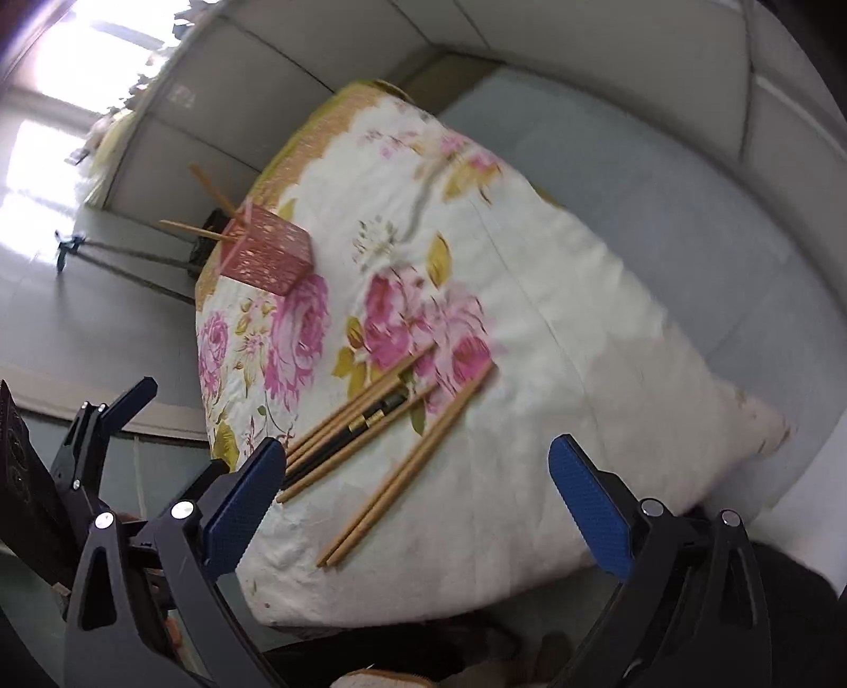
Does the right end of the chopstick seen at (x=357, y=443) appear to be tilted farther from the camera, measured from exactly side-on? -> No.
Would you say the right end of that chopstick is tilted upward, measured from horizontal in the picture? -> Yes.
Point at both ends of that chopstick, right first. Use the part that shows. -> (x=436, y=382) and (x=277, y=502)
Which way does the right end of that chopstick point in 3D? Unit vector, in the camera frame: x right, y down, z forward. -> x=0.72, y=-0.62, z=-0.30
